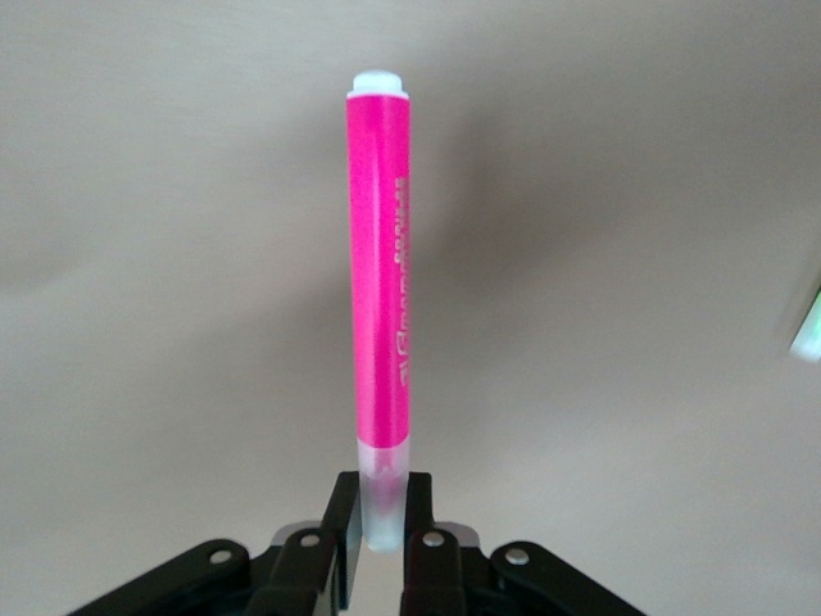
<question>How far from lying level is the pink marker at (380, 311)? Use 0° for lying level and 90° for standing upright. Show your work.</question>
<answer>Ends: lower (387, 551); upper (373, 71)
Axis, upper to lower (right, down, forward): x=0.01, y=0.97, z=0.24
Up: x=0.03, y=0.45, z=-0.89
Result: 13 degrees</answer>
